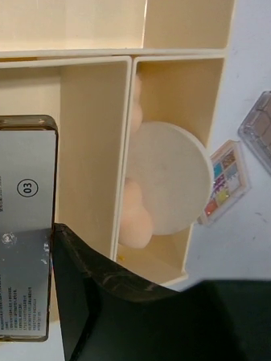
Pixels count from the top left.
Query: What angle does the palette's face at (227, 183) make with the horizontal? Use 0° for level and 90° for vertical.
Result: 1°
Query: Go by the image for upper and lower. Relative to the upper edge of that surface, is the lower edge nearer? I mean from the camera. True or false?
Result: false
